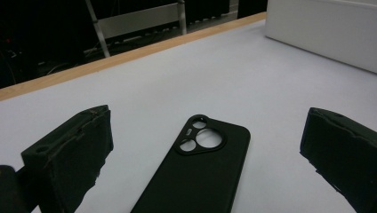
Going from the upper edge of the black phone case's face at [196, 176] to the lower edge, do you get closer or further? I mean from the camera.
Closer
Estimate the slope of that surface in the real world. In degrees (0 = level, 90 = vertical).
1°
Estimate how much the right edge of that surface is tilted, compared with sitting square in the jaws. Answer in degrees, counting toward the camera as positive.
3
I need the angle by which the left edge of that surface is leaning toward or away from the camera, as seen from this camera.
Away by 1°
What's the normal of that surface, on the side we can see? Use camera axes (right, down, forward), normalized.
[-0.04, -0.75, -0.65]
